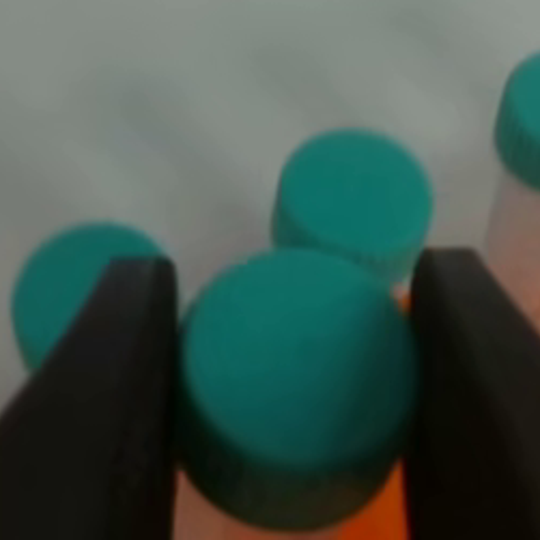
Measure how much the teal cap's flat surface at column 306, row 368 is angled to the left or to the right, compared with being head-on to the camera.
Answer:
7 deg right
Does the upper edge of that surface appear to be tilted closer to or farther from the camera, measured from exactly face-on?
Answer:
Farther
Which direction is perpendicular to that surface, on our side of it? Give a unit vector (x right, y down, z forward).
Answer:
(0.08, -0.59, -0.81)
